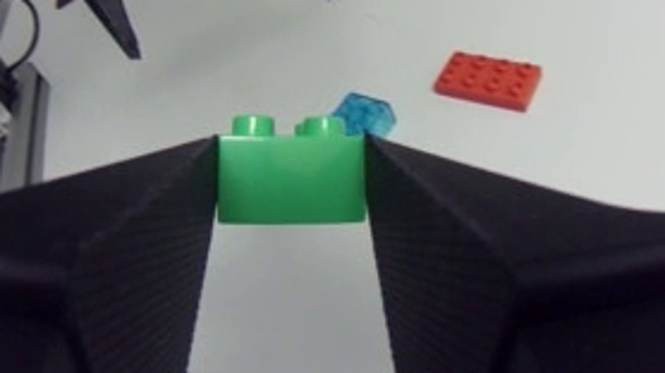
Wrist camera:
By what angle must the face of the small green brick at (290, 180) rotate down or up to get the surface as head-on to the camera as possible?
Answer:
turn it 11° up
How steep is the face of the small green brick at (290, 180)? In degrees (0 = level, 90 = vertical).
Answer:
53°
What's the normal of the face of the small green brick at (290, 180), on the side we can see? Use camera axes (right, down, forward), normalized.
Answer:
x=0.09, y=0.20, z=-0.98
